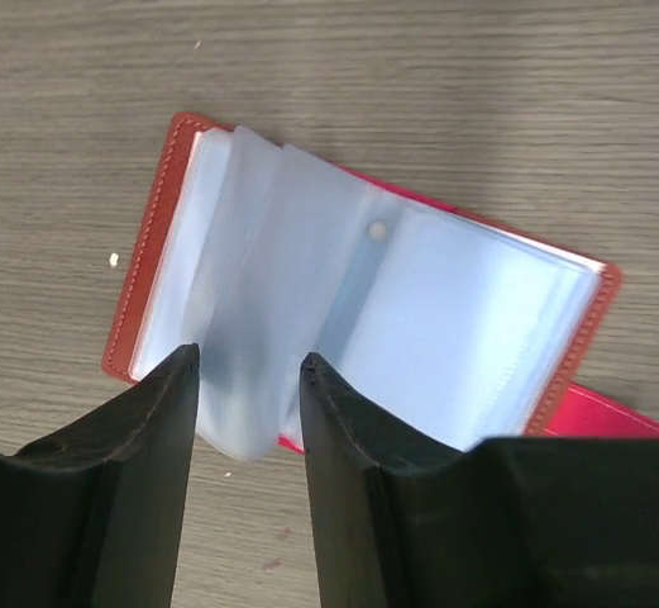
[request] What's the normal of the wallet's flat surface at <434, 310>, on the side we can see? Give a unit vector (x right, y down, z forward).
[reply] x=0.08, y=0.14, z=-0.99
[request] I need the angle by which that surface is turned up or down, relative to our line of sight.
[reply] Down by 9 degrees
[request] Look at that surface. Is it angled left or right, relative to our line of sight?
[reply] Right
